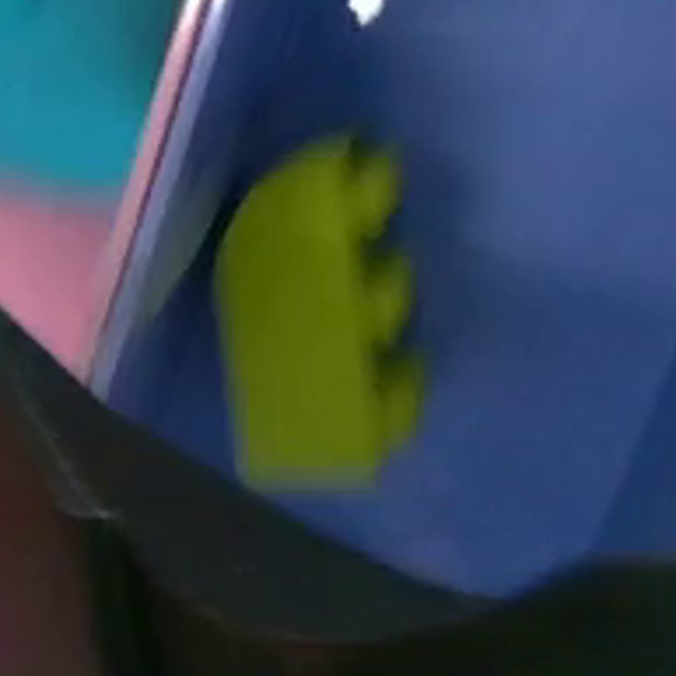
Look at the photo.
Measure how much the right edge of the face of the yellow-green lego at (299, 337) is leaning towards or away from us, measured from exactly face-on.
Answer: 10 deg towards us
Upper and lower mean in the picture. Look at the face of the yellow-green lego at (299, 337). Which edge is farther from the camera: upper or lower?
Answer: The lower edge
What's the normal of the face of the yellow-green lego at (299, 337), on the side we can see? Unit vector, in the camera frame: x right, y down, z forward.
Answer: x=-0.14, y=0.22, z=-0.96
